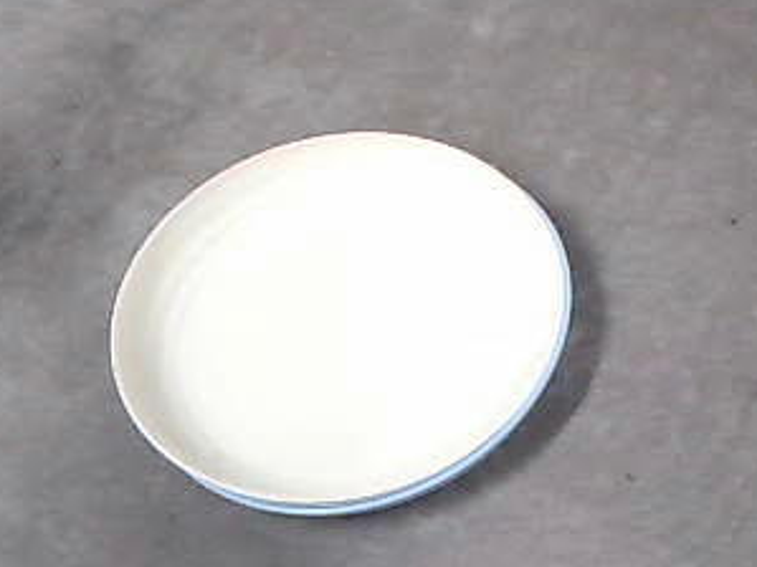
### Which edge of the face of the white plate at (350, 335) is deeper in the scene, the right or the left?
the left edge

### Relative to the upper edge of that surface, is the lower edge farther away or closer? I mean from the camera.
closer

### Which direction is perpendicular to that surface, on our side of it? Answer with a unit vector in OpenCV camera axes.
x=-0.29, y=-0.59, z=-0.75

